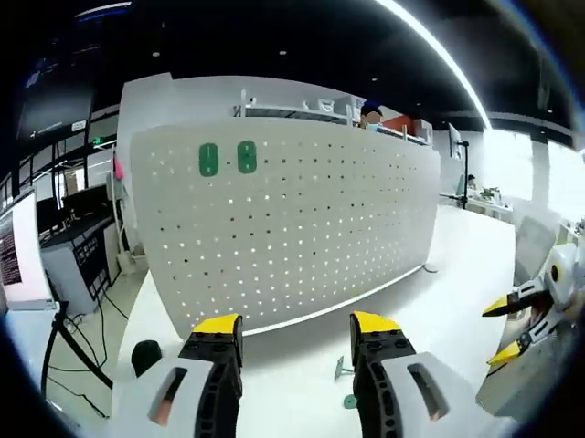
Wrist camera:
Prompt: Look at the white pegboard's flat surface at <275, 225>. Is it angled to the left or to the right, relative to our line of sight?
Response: To the right

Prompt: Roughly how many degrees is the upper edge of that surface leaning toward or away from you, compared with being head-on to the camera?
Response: Toward me by 16 degrees

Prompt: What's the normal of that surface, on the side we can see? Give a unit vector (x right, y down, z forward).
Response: (0.38, 0.24, -0.89)

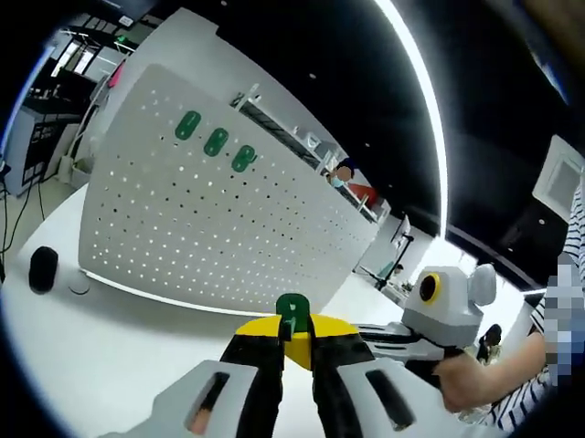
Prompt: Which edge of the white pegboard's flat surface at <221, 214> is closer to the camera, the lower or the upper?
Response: The upper edge

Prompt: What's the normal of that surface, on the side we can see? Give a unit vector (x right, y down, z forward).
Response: (0.52, 0.39, -0.76)

